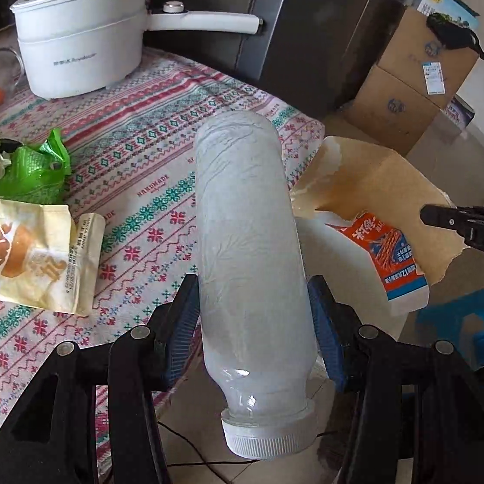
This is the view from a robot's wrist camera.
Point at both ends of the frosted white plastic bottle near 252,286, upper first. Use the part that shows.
229,111 and 278,456

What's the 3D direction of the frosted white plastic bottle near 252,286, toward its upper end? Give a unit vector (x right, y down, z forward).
x=-0.12, y=-0.93, z=0.36

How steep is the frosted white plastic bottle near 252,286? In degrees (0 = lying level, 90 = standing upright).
6°

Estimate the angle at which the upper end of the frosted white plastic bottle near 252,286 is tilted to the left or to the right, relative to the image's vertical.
To the left by 8°

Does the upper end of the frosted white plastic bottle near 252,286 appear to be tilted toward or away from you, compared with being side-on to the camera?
Away from me

